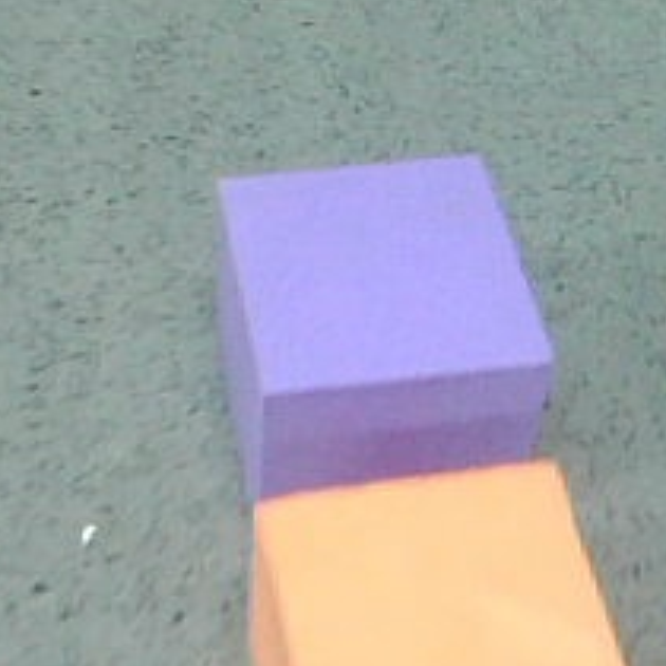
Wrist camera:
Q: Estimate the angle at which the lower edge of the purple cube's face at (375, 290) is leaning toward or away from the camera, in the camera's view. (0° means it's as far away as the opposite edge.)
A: toward by 40°
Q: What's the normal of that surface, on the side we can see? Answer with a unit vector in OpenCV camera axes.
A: (0.05, -0.62, -0.79)
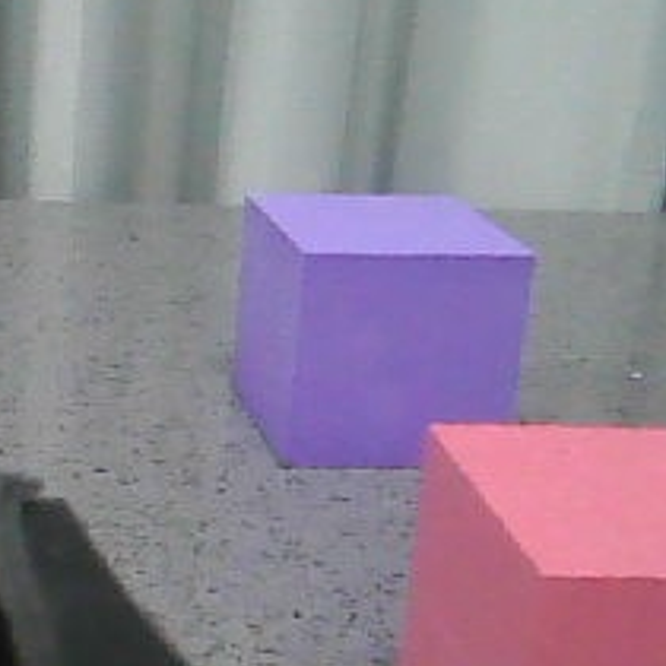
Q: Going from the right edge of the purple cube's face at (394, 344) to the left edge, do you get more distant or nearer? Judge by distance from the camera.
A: nearer
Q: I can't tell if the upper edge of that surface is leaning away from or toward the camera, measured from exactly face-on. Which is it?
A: toward
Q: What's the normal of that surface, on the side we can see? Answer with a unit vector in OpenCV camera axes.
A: (0.27, 0.34, -0.90)
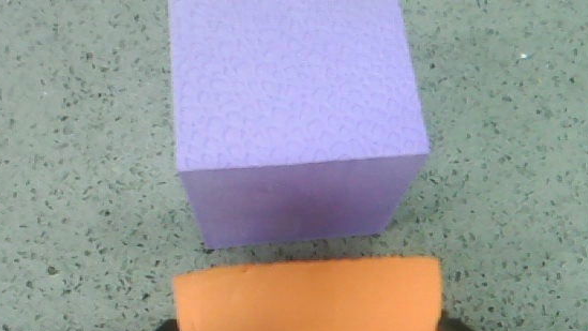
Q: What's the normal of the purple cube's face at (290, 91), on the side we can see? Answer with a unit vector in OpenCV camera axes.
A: (0.03, -0.45, -0.89)
